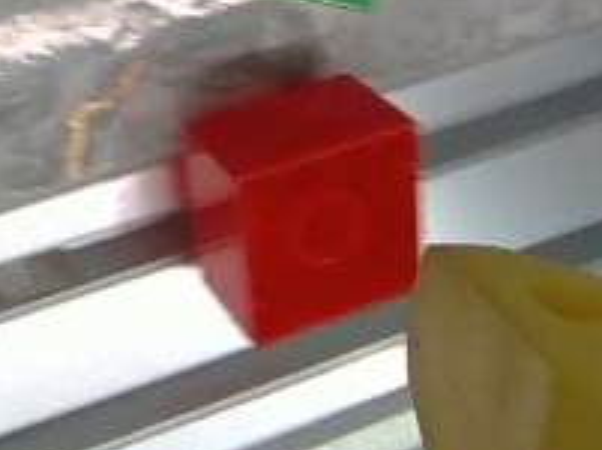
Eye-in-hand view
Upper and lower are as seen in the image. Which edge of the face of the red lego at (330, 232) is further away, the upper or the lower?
Lower.
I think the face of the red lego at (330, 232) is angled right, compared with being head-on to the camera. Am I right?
Yes.
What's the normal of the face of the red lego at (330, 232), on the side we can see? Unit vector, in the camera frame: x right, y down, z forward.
[0.47, 0.42, -0.78]
